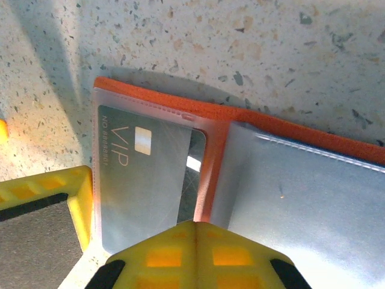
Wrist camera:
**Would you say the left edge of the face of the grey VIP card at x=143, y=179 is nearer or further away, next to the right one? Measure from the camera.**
Further away

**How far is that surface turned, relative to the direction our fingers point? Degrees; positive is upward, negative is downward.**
8

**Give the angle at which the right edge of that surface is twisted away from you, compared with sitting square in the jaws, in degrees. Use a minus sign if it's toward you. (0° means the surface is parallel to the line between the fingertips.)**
-25

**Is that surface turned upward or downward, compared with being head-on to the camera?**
Down

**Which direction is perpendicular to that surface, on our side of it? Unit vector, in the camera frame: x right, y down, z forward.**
x=-0.43, y=0.27, z=-0.86

